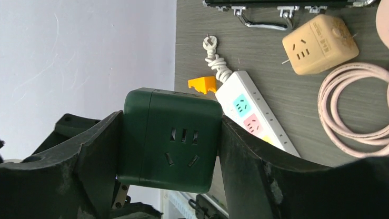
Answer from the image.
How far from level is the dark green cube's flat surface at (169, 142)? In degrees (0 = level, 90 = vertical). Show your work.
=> Normal (right, down, forward): x=0.06, y=0.03, z=-1.00
Up: x=-0.81, y=0.12, z=-0.58
Result: 58°
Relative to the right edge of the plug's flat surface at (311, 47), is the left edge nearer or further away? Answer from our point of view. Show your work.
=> Normal (right, down, forward): x=-0.82, y=0.13, z=-0.56
Result: further away
